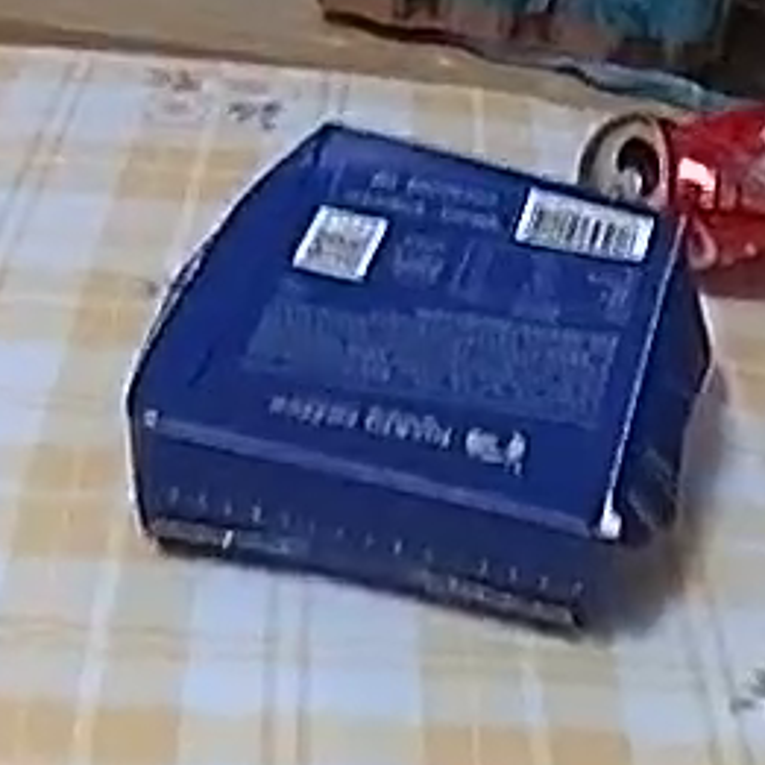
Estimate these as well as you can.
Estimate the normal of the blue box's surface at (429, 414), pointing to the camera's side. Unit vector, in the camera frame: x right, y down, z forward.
[0.06, -0.82, -0.58]
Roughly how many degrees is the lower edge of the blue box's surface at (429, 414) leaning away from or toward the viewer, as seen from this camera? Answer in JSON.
{"direction": "toward", "degrees": 54}
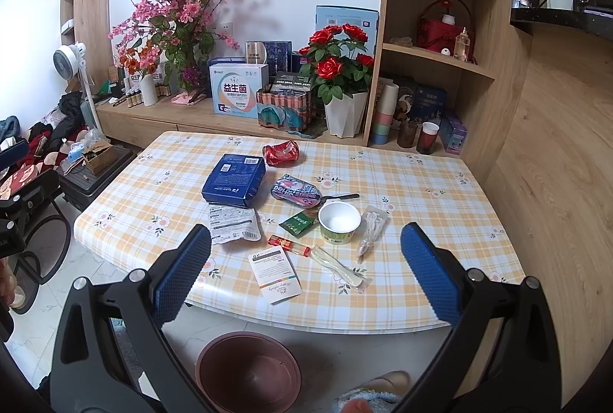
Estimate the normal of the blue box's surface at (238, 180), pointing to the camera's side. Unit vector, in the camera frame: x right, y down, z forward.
[-0.10, -0.65, -0.75]
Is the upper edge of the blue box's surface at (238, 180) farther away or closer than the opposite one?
Farther away.
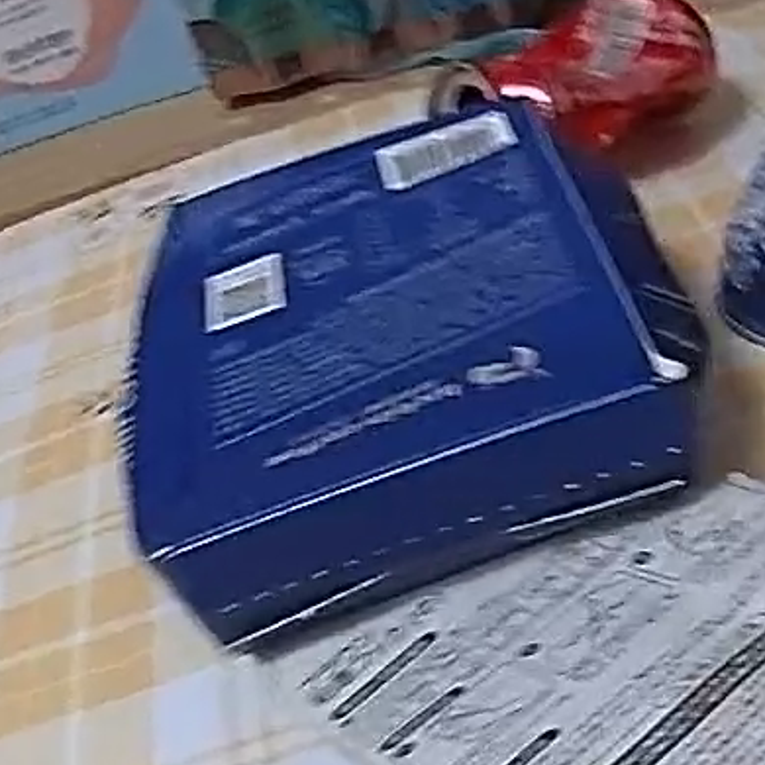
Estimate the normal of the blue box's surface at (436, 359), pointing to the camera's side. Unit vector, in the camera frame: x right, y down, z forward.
[-0.39, -0.72, -0.58]
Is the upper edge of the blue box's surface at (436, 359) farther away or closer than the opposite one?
Farther away.
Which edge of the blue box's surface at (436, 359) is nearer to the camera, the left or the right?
Right.
